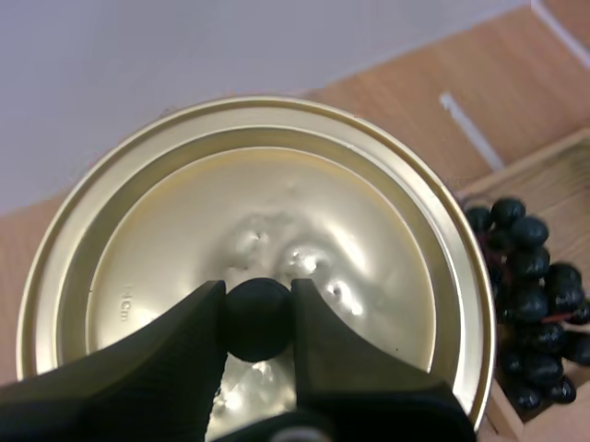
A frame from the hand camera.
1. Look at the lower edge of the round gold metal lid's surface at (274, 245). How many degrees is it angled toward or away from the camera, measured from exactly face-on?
5° toward
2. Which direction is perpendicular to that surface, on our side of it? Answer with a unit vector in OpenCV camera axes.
(0.01, -0.15, -0.99)
